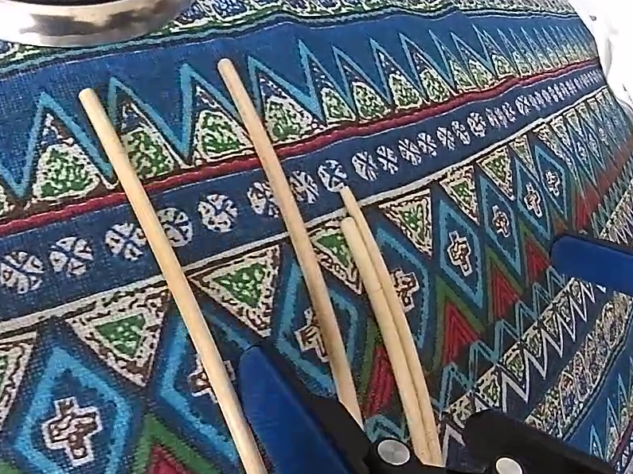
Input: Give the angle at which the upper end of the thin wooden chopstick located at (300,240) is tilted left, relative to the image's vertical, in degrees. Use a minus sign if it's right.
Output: 20
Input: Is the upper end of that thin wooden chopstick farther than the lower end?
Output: yes
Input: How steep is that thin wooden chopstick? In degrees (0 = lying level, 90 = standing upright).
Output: 0°
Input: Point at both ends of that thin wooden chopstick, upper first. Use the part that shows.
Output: (221,59) and (354,428)
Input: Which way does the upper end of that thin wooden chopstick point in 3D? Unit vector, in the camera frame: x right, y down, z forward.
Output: x=-0.37, y=-0.92, z=0.17
